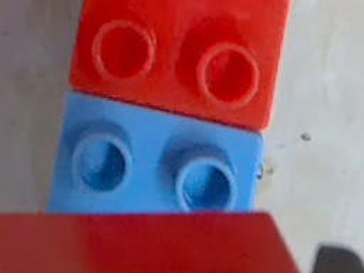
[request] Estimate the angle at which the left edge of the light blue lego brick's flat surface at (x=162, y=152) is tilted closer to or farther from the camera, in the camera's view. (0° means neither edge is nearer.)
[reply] Farther by 2 deg
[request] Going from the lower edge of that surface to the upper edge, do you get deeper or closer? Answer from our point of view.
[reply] Closer
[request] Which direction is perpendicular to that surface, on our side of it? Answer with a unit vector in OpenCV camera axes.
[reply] [-0.01, 0.18, -0.98]
